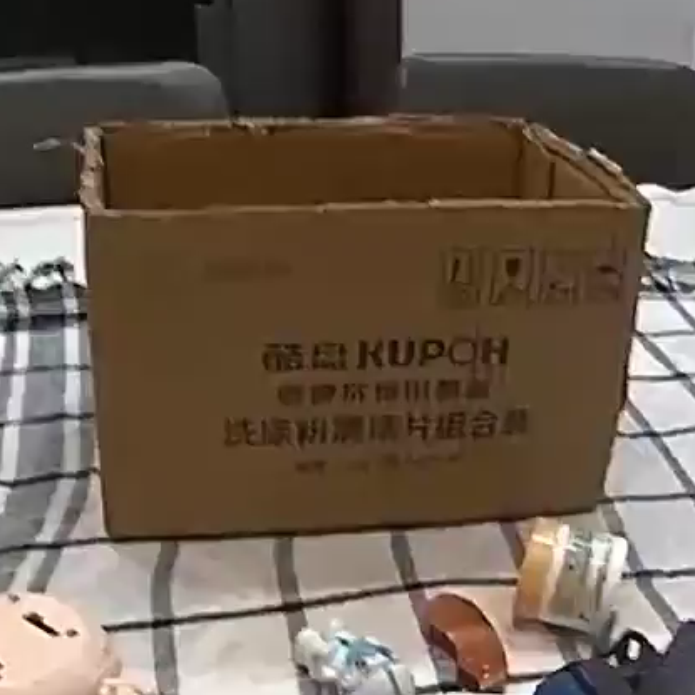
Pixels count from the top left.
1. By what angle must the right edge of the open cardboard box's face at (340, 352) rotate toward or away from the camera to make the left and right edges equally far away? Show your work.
Normal (right, down, forward): [0.17, 0.45, -0.88]
Result: Turn it toward the camera by 11°
